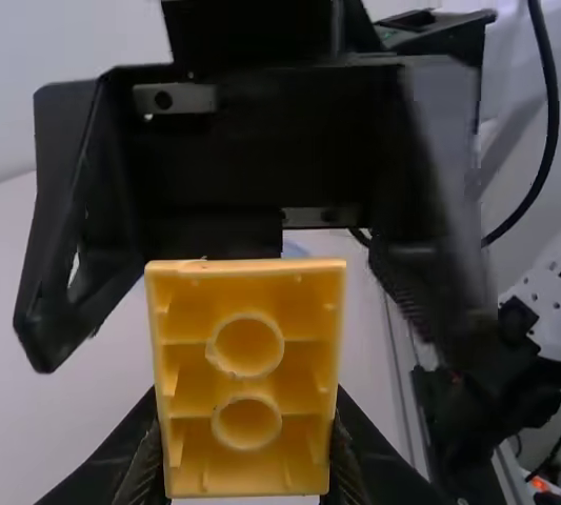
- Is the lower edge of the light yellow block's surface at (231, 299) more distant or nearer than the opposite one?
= more distant
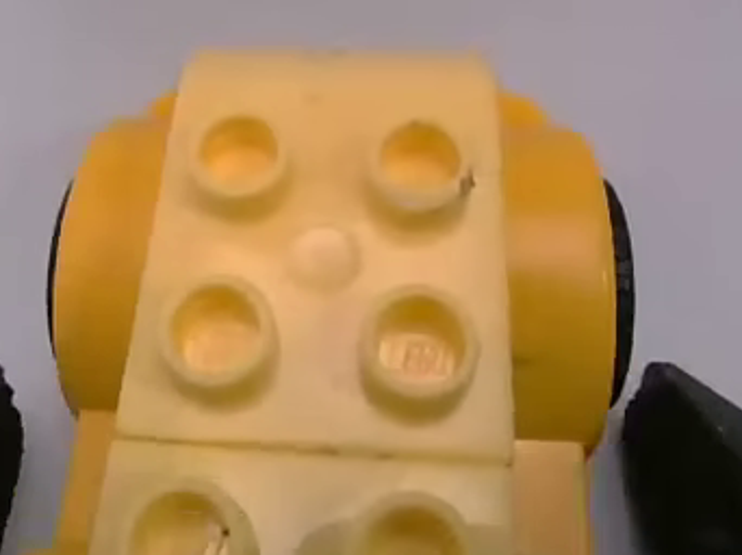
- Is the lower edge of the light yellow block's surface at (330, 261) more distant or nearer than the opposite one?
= nearer
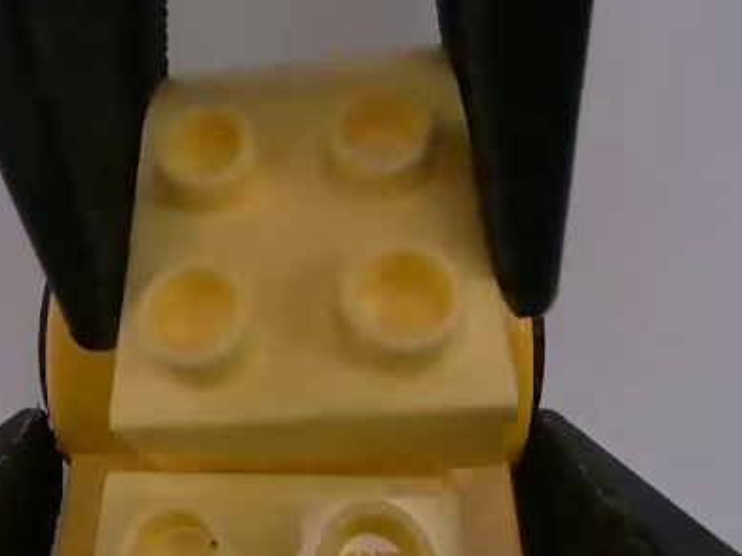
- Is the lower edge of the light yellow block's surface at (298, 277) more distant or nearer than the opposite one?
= nearer
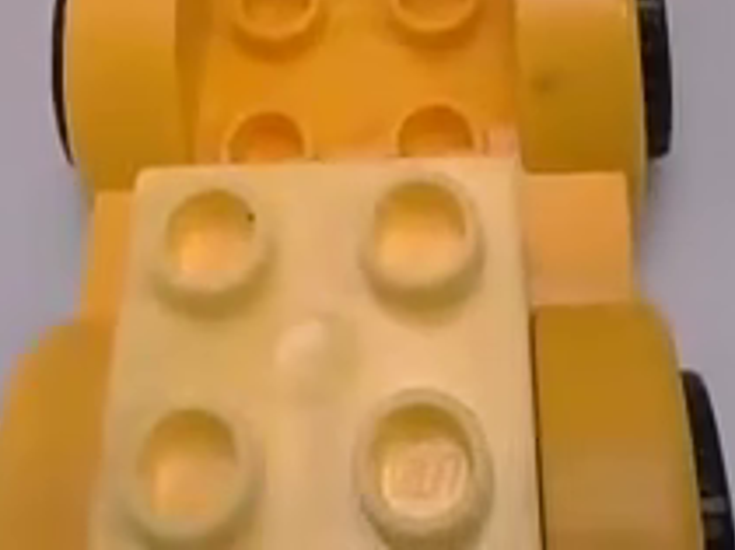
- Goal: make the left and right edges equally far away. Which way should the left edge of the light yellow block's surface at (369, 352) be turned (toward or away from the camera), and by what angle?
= turn it 1° toward the camera
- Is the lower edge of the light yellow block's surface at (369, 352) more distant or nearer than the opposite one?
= nearer
